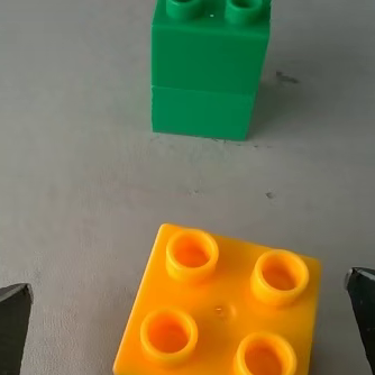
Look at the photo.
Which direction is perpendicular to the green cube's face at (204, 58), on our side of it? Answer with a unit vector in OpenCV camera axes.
x=-0.11, y=0.74, z=-0.66
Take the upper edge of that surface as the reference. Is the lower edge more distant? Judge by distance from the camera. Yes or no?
Yes.
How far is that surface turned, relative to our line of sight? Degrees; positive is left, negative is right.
5
